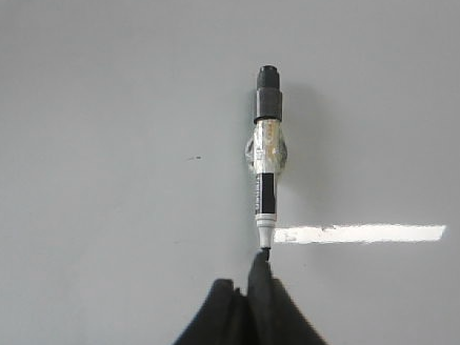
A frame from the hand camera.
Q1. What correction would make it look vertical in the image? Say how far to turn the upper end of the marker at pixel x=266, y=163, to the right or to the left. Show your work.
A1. Ends: upper x=267, y=65; lower x=265, y=258
Result: turn it left by 1°

